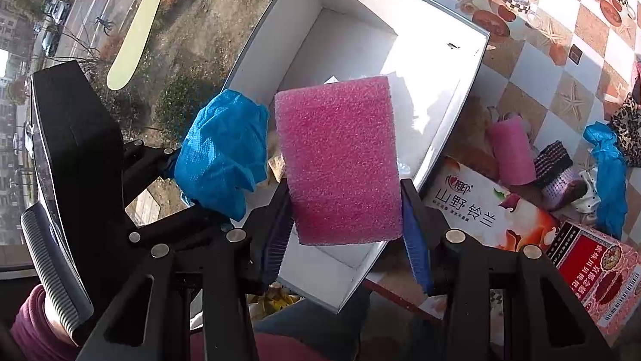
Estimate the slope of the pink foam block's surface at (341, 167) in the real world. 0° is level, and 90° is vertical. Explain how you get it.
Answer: Normal (right, down, forward): x=-0.12, y=0.27, z=-0.95
Up: x=-0.31, y=0.12, z=-0.94
Result: 14°
